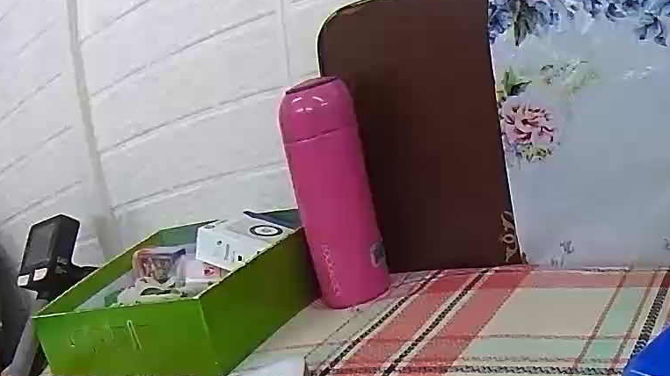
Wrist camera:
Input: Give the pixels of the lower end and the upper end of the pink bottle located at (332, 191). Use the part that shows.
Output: (361, 302) and (308, 80)
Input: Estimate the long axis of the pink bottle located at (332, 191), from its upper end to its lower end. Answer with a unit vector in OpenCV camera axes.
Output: (0.27, 0.94, 0.20)
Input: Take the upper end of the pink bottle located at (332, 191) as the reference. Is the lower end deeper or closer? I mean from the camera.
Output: Deeper
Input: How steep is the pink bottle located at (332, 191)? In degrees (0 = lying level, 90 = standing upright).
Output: 88°
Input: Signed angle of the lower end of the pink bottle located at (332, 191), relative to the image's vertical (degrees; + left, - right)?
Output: -13
